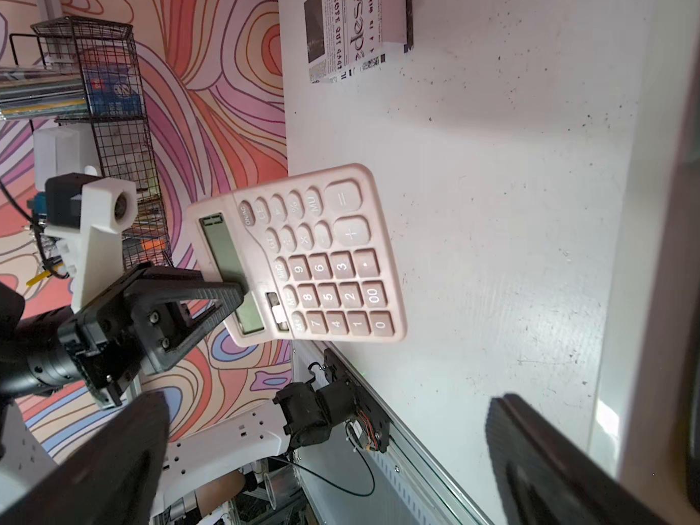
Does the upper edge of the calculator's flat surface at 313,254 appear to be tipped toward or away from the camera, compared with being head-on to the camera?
Toward the camera.

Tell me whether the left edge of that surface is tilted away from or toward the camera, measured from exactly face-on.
Away from the camera.

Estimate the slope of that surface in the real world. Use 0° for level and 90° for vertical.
38 degrees.

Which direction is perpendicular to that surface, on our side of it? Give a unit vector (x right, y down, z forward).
(-0.33, 0.45, -0.83)

